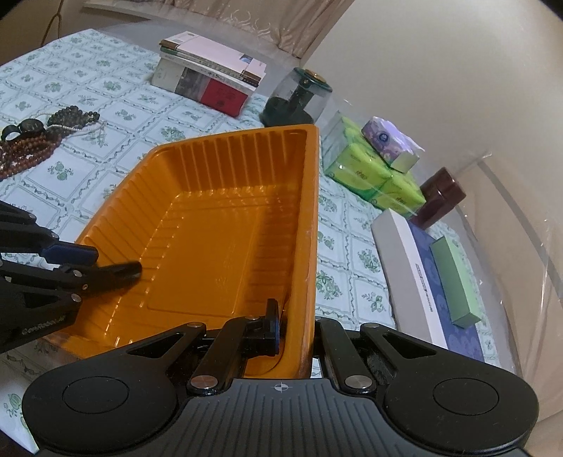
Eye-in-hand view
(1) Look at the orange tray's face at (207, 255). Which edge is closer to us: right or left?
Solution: the right edge
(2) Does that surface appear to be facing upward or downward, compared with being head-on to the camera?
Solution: upward
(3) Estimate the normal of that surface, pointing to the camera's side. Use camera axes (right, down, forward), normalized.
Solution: [-0.13, -0.72, -0.68]
